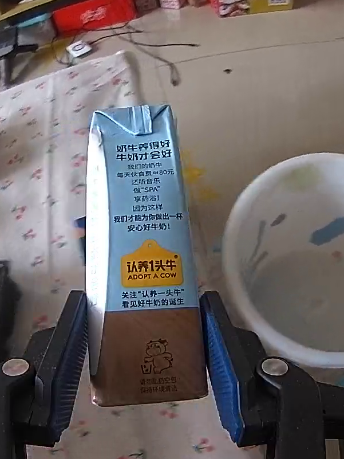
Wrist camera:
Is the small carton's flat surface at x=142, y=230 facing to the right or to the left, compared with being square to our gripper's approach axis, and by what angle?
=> To the left by 8 deg
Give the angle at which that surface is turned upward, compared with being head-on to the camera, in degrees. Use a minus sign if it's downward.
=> 20
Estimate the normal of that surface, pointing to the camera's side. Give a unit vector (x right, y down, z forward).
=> (-0.04, -0.34, -0.94)
